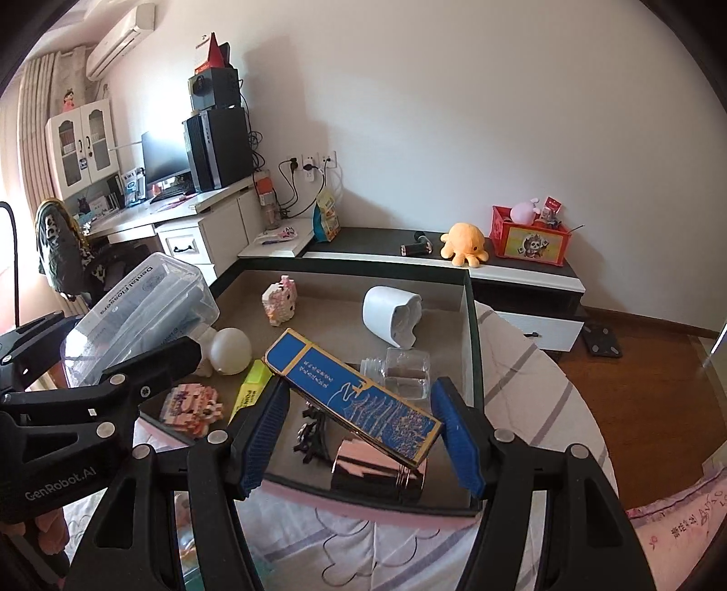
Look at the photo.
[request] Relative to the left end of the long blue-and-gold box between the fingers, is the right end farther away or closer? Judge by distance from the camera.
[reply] Closer
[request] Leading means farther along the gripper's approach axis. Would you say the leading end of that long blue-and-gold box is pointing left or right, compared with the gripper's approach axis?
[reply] Left
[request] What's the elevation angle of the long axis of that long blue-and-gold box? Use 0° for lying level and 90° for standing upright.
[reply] 6 degrees
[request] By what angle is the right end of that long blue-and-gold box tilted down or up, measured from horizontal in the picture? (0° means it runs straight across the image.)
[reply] 36 degrees down
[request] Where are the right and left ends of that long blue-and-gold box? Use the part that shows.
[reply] column 430, row 453 and column 275, row 340
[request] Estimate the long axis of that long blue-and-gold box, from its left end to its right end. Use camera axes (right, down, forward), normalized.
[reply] (0.78, 0.41, -0.47)
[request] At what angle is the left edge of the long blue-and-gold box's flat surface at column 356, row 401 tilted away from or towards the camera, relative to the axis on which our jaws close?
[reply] 2 degrees away
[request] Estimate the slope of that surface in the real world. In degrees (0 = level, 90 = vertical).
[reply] 7 degrees
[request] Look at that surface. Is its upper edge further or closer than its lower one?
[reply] Further
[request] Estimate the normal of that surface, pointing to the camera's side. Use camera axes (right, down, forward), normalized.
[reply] (-0.02, -0.73, -0.69)
